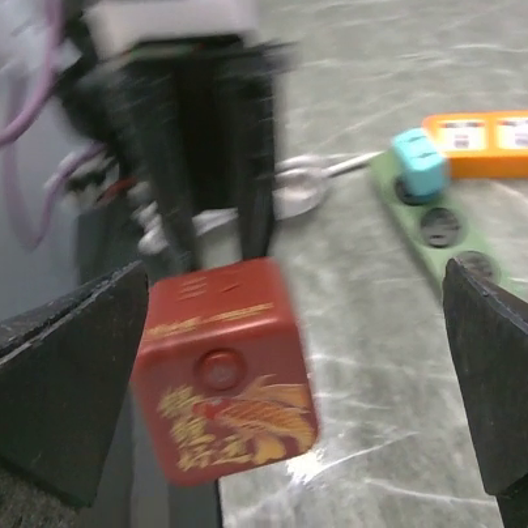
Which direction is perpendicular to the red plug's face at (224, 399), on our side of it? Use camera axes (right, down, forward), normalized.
[0.10, 0.36, -0.93]
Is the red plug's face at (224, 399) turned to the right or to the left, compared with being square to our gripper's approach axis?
right
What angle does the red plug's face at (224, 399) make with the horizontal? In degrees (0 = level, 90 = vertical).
54°
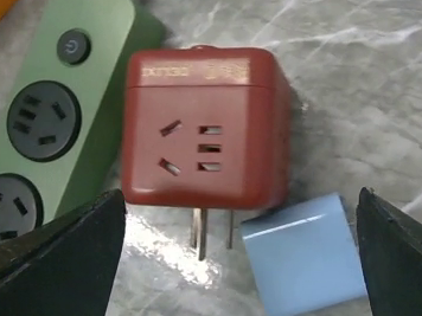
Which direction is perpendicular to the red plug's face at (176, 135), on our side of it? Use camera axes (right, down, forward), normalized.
[-0.27, -0.06, -0.96]
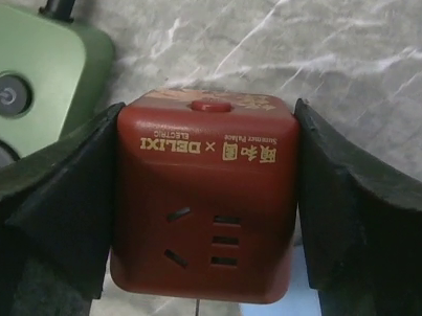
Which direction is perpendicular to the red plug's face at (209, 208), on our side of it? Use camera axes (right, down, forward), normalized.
[-0.06, 0.28, -0.96]
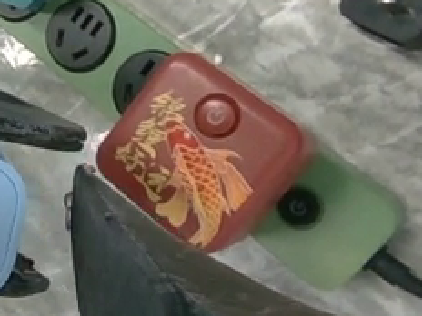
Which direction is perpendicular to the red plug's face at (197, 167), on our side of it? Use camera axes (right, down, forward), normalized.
[-0.21, -0.02, -0.98]
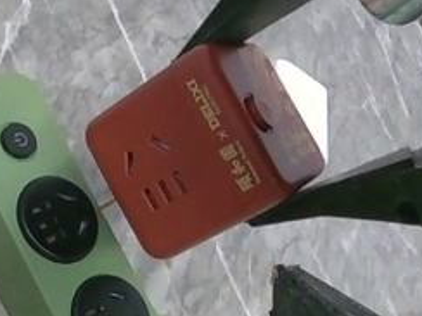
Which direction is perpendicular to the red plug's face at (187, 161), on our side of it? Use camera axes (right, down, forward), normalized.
[-0.38, 0.15, -0.91]
